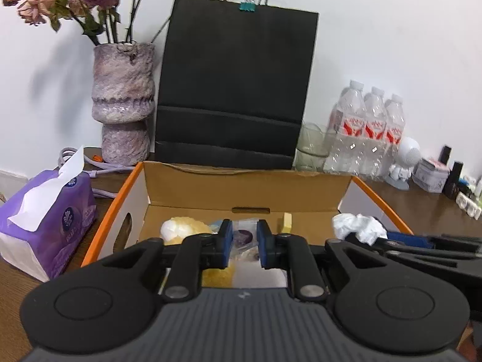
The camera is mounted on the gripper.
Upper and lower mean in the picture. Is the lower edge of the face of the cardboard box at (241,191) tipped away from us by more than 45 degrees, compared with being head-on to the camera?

no

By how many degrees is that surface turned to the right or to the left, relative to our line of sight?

right by 7 degrees

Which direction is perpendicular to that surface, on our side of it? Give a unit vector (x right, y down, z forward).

x=0.11, y=0.49, z=-0.87

